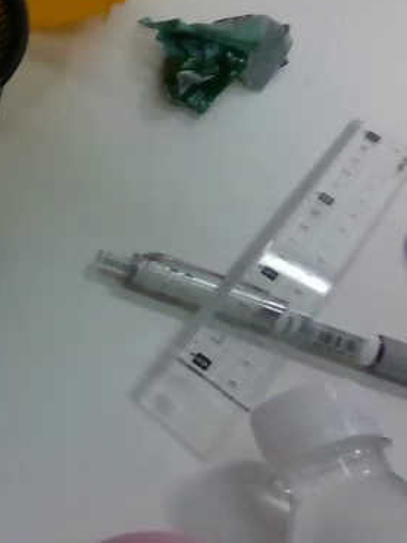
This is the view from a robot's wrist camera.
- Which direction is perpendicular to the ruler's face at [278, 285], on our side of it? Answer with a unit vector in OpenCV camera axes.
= (0.37, -0.50, -0.78)
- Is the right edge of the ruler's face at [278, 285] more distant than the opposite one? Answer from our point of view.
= yep
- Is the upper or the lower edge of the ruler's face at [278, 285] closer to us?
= the lower edge
